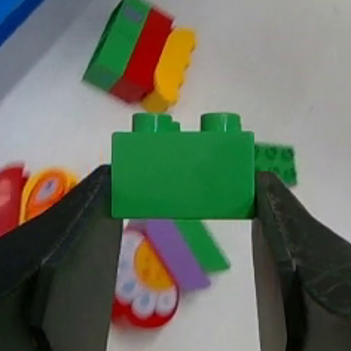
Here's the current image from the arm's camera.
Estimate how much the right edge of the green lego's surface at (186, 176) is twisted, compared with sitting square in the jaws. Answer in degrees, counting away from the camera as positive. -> -2
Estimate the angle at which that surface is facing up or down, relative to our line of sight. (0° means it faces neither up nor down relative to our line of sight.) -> 2 degrees up.
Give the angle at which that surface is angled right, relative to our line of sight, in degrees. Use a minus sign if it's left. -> -5
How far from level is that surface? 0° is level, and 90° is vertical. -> 35 degrees.
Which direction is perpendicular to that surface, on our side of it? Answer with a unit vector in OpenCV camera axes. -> [-0.10, -0.04, -0.99]
